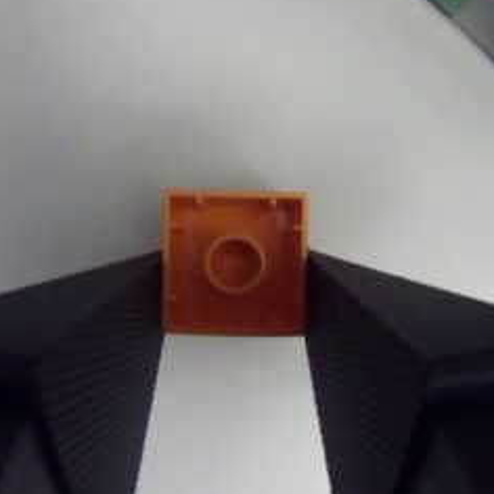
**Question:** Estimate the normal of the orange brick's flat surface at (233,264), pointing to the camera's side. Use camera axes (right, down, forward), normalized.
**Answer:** x=0.02, y=0.07, z=-1.00

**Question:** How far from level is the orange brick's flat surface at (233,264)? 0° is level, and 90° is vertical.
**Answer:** 5°

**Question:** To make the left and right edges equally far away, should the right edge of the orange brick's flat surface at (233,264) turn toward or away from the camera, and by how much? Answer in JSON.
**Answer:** {"turn": "none", "degrees": 0}

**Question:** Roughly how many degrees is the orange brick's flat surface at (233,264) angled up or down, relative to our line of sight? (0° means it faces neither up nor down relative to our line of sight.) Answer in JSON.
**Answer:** {"direction": "down", "degrees": 6}

